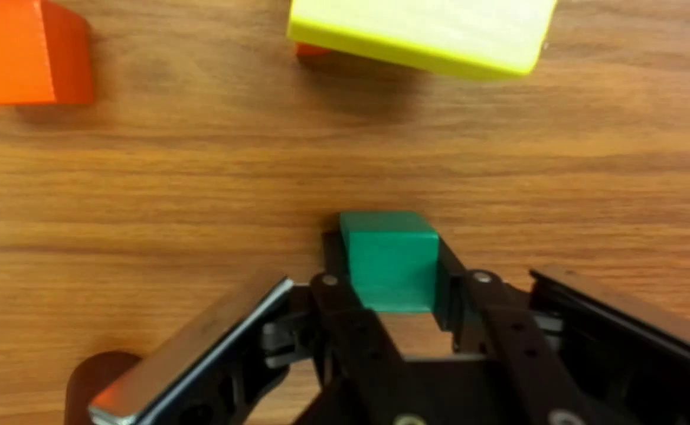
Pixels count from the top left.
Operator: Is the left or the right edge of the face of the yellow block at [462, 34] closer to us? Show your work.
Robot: Normal (right, down, forward): x=0.10, y=0.25, z=-0.96
Result: Left.
